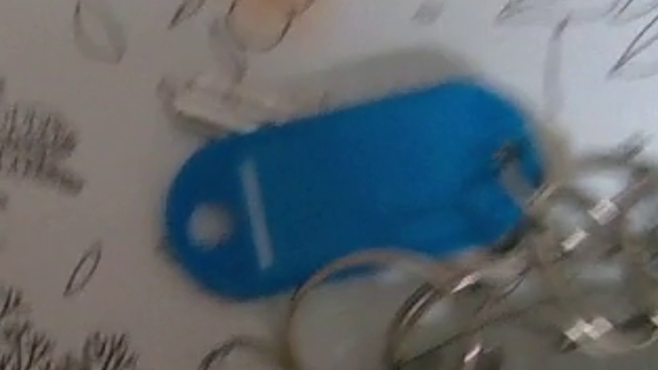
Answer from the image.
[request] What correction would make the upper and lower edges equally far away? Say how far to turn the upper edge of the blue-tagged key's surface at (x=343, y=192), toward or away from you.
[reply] 0°
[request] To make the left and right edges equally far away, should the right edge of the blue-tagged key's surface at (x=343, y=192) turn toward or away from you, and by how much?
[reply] Turn it 22° toward me
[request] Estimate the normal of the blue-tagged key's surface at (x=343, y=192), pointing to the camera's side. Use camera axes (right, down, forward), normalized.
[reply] (0.36, -0.01, -0.93)
